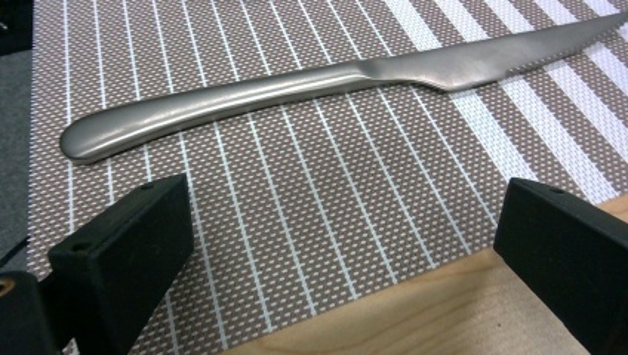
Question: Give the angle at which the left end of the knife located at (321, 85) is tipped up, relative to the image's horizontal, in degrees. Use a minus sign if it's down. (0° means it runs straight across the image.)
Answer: -10

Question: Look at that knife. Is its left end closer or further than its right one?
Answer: closer

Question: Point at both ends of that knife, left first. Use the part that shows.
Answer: (54, 133) and (626, 31)

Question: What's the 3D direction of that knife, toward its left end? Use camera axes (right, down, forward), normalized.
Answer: [-0.97, 0.21, -0.14]

